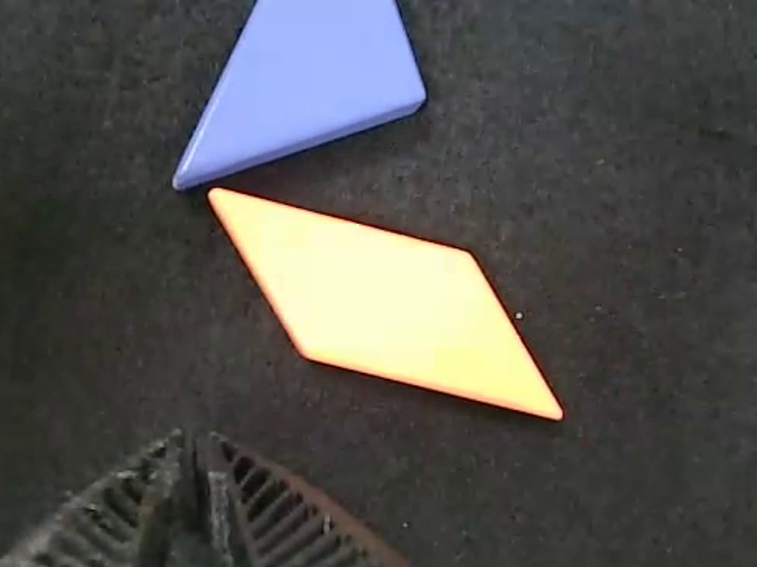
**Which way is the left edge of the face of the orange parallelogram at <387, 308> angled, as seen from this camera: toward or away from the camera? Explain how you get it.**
Normal (right, down, forward): [0.19, -0.14, -0.97]
Result: Toward

